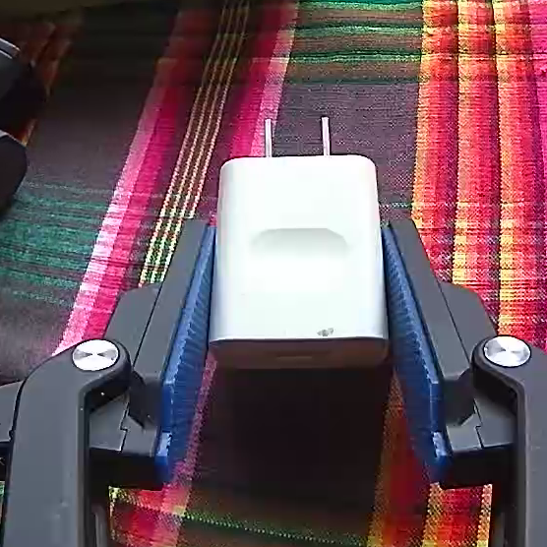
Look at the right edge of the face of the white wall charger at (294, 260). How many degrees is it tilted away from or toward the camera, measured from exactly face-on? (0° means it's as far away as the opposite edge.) toward by 2°
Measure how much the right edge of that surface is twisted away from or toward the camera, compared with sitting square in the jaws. toward by 2°
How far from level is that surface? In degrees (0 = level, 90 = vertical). 8°
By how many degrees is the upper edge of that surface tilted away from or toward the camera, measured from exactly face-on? away by 22°
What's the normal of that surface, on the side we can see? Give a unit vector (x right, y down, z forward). [-0.06, -0.36, -0.93]
